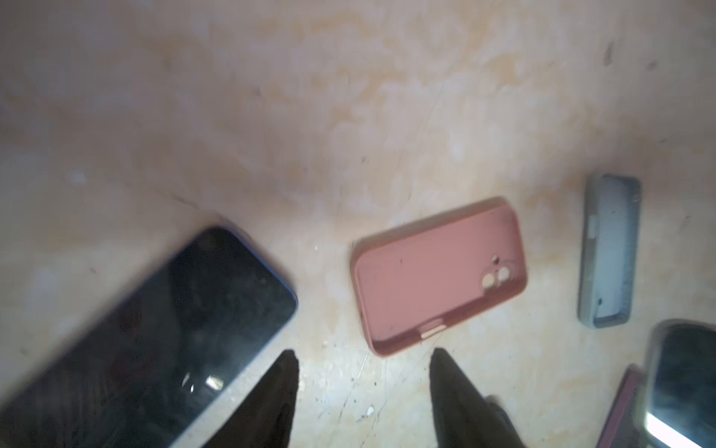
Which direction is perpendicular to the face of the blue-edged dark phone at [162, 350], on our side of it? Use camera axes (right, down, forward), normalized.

x=0.29, y=0.07, z=-0.96

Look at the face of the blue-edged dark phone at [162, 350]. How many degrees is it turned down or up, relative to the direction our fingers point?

Up by 23°

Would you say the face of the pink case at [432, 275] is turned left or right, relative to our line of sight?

Right

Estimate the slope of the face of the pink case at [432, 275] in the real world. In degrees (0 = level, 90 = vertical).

0°

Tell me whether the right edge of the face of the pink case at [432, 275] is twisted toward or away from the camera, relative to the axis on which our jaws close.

Away from the camera

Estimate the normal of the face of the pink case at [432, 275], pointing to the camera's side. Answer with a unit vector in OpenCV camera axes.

x=0.30, y=0.05, z=-0.95

